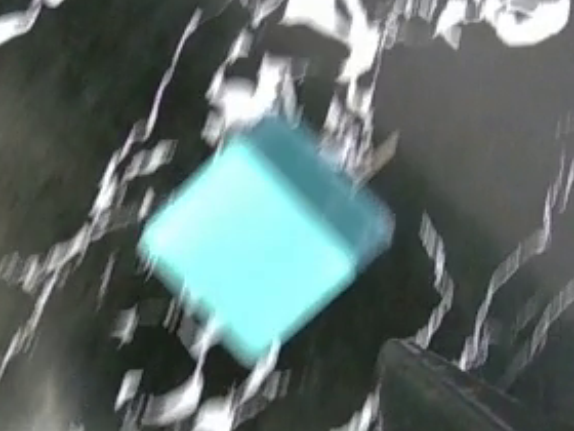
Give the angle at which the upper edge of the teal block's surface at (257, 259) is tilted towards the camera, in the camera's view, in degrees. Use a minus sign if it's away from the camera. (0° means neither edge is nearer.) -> 12
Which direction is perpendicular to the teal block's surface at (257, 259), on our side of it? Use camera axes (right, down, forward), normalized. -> x=0.05, y=0.16, z=-0.99
